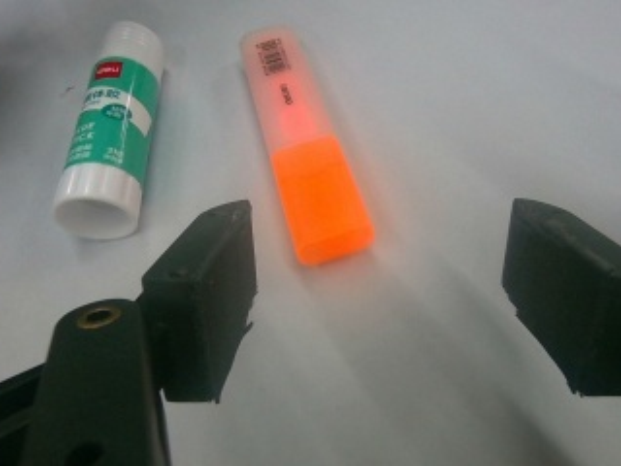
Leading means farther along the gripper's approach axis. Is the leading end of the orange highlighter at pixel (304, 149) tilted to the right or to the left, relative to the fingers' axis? Left
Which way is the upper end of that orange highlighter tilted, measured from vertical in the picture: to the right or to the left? Left
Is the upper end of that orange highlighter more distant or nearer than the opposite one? More distant
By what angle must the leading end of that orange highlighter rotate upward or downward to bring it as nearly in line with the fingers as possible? Turn it 38 degrees down
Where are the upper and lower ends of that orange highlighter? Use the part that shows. (265, 28) and (339, 257)
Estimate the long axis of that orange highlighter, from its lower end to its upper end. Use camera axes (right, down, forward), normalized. [-0.23, -0.80, 0.56]
